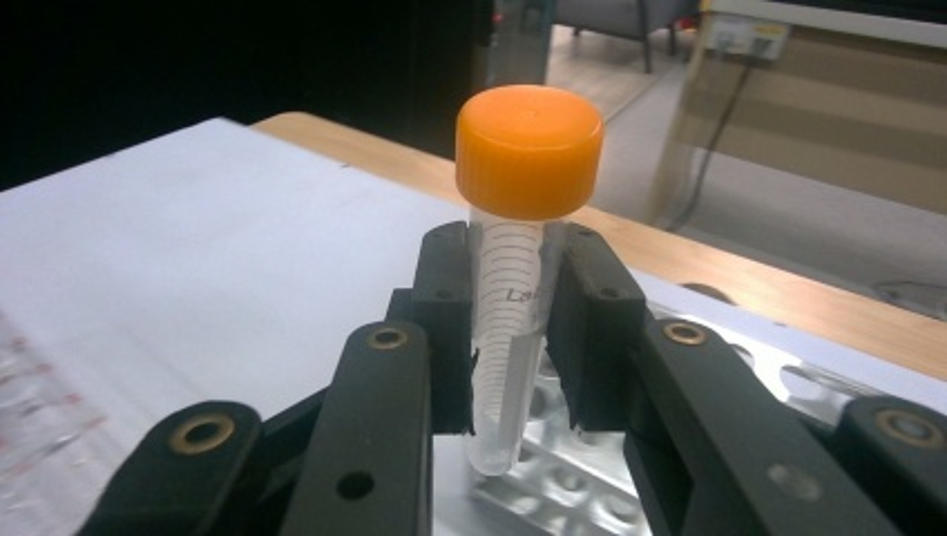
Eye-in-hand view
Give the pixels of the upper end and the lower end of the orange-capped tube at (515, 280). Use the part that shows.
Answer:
(534, 87) and (495, 475)
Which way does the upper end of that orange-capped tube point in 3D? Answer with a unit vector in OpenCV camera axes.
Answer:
(0.00, -0.69, -0.73)
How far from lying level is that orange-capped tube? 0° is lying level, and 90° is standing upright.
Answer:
81 degrees
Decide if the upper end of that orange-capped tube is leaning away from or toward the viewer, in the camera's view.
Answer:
Toward
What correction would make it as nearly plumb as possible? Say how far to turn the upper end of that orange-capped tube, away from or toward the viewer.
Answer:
Turn it 9 degrees away from the viewer
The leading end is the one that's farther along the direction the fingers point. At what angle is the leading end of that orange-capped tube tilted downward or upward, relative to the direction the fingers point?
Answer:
61 degrees down
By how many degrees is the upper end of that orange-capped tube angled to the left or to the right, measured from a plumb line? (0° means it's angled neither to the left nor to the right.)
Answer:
2 degrees left
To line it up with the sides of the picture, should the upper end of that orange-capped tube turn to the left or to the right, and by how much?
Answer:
Turn it 6 degrees left
